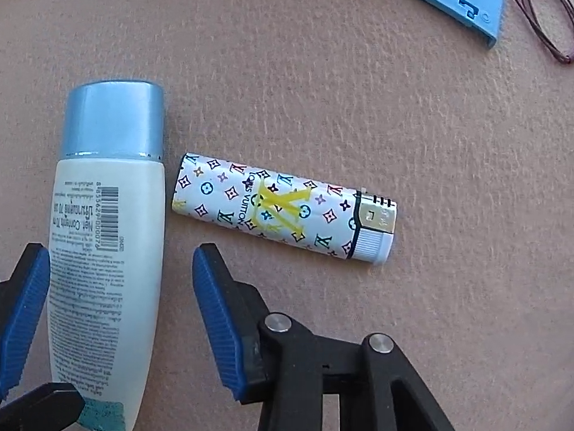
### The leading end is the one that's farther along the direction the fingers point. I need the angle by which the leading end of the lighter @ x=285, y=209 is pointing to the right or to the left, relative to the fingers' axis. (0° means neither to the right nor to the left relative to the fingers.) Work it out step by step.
Ends: left x=176, y=178; right x=392, y=240
Axis, right to left (right, down, forward): x=-0.96, y=-0.28, z=0.01
Fingers: x=-0.42, y=-0.40, z=0.81
Result: To the left by 58 degrees

